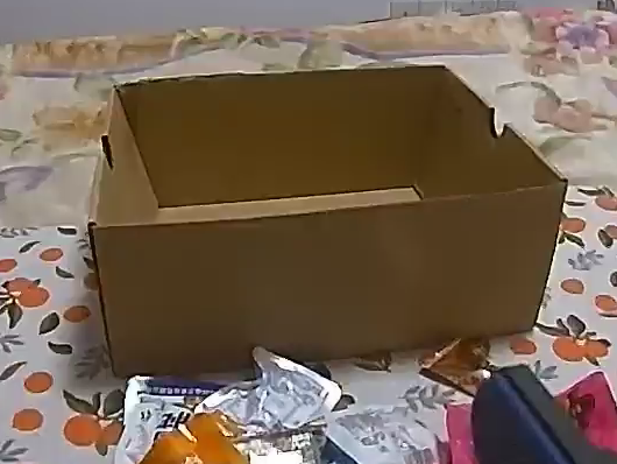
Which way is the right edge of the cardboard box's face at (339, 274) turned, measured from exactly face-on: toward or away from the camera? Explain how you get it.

Normal (right, down, forward): (0.19, 0.56, -0.80)
Result: Away.

